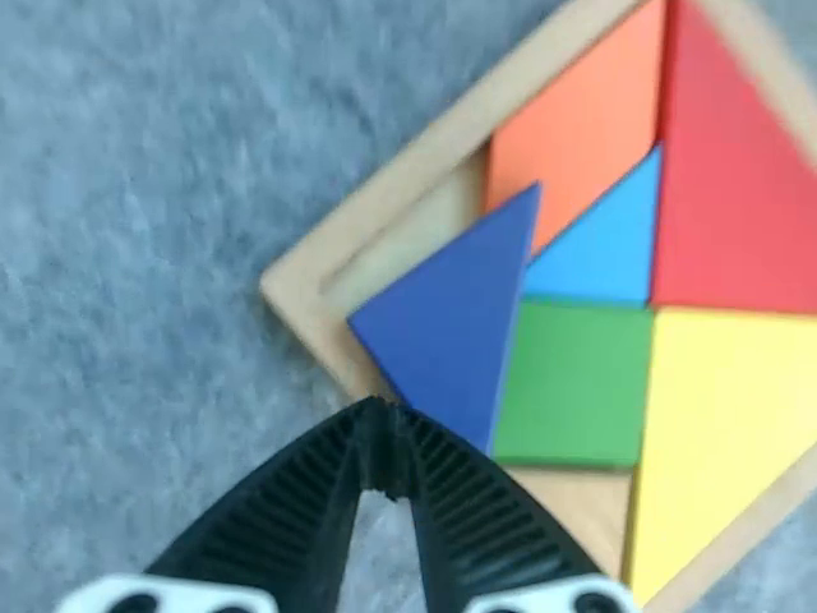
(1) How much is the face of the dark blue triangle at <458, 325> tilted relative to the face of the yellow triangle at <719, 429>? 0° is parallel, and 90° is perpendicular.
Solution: 9°
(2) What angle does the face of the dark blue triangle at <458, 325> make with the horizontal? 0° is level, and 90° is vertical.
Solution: 6°
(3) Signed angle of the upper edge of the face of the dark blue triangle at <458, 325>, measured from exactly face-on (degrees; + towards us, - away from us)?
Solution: 0
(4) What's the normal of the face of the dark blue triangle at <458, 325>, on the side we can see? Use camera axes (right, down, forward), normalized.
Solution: x=-0.04, y=-0.04, z=-1.00
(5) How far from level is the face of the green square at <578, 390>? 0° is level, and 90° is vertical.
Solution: 3°
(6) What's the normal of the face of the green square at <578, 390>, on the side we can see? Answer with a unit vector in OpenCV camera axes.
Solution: x=0.05, y=0.07, z=-1.00
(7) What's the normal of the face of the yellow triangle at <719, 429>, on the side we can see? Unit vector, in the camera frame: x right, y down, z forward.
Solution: x=0.08, y=0.07, z=-0.99
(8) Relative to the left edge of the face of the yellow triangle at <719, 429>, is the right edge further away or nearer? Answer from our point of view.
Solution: Further away
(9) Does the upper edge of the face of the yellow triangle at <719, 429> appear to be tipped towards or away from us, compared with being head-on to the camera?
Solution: Towards
